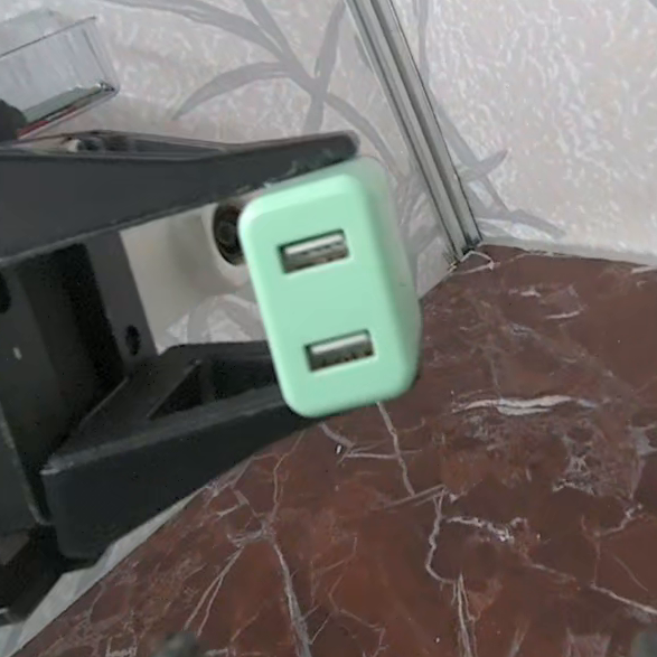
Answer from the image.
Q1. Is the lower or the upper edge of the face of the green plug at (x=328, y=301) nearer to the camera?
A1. Upper.

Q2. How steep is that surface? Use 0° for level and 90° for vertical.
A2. 80°.

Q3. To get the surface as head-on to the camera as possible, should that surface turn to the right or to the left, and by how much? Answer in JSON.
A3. {"turn": "right", "degrees": 7}

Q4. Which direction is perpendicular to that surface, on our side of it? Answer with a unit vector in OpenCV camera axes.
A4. (-0.12, 0.33, -0.94)

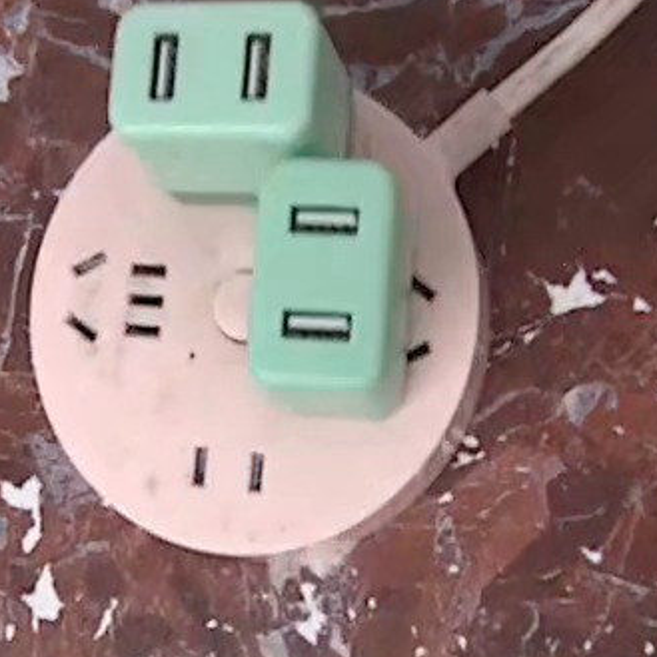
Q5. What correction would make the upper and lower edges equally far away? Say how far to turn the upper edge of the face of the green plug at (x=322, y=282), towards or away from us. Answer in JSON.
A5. {"turn": "towards", "degrees": 10}

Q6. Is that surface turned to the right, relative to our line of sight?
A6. No.

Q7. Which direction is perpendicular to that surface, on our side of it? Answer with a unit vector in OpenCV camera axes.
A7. (-0.14, -0.14, -0.98)

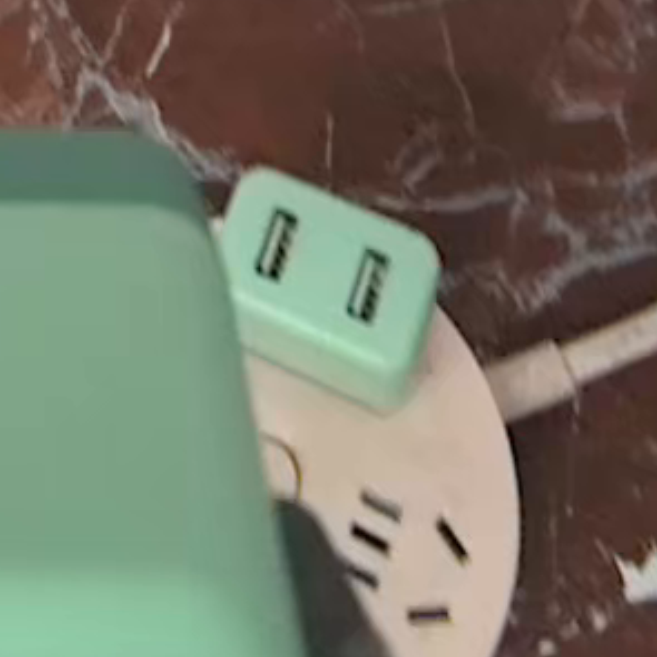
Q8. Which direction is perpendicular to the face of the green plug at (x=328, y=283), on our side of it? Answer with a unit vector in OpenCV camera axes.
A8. (0.01, -0.24, -0.97)

